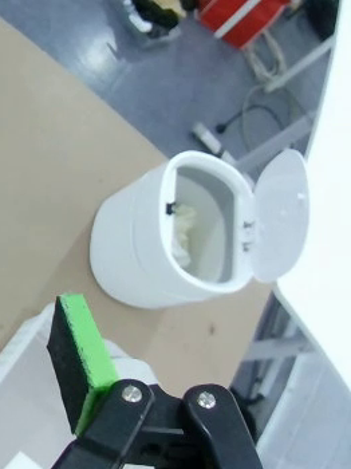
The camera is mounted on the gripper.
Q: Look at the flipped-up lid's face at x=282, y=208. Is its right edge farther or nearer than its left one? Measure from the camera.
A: nearer
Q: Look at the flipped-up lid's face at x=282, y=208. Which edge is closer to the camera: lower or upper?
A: lower
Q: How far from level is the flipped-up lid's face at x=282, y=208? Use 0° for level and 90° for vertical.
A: 72°
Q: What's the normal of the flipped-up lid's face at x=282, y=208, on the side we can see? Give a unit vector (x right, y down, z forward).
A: (-0.94, -0.10, -0.31)
